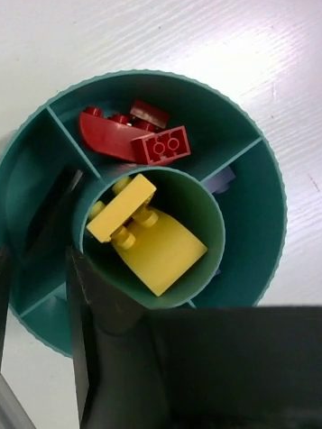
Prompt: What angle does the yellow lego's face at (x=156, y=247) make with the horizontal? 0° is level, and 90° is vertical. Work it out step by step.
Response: Normal (right, down, forward): x=-0.18, y=-0.13, z=-0.97
Up: x=0.31, y=0.16, z=-0.94
Result: 33°

